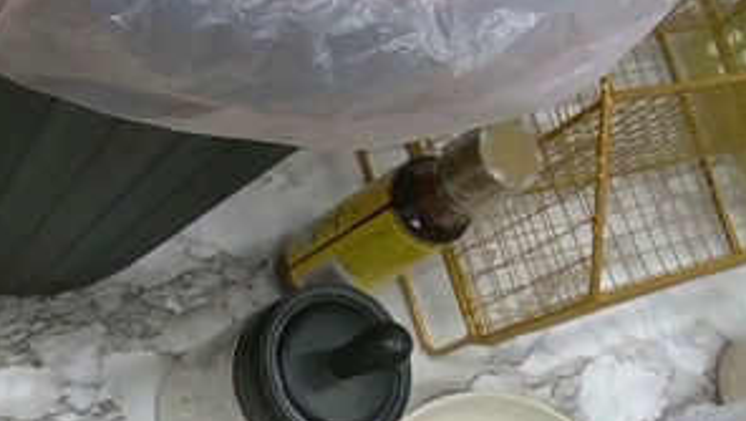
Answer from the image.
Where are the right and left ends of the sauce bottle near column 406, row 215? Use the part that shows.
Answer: column 536, row 142 and column 283, row 285
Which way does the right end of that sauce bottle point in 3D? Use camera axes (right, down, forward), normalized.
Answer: (0.58, -0.34, -0.74)
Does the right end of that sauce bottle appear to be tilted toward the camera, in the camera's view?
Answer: yes
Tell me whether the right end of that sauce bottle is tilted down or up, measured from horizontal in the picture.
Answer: up
